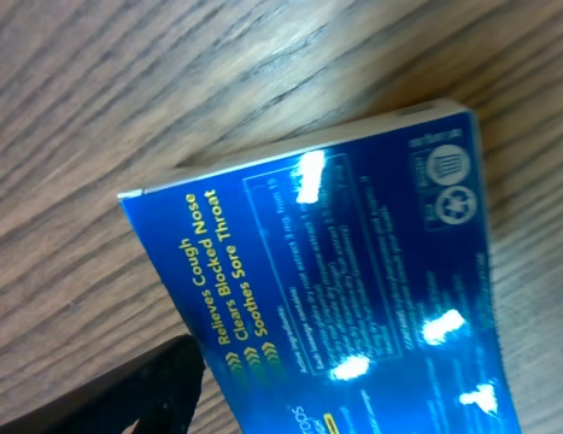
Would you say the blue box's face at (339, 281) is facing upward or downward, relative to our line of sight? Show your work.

Normal (right, down, forward): [-0.21, 0.30, -0.93]
Result: Down

